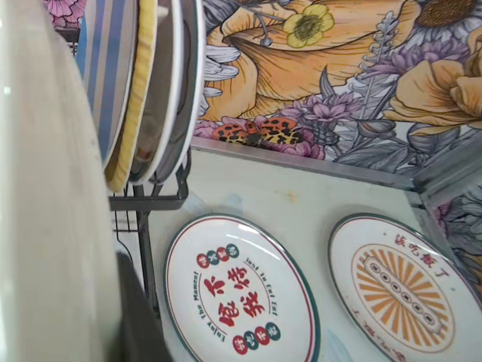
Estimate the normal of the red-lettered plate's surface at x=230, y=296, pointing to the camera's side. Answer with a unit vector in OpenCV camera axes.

(0.38, -0.46, -0.80)

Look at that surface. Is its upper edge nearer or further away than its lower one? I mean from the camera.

Further away

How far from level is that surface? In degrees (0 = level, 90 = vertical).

1 degree

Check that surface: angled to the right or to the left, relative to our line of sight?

To the right

